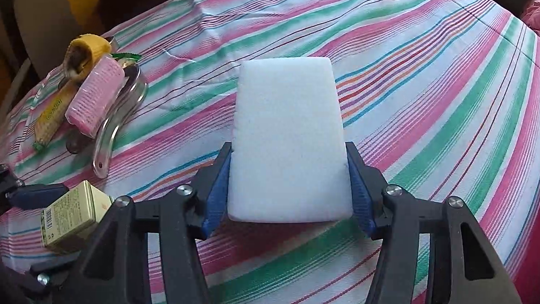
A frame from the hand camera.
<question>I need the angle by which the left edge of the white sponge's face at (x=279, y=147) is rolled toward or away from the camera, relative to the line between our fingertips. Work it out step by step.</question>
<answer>Normal (right, down, forward): [-0.09, -0.36, -0.93]
Line between the fingertips: [1.00, 0.01, -0.08]
Result: away by 1 deg</answer>
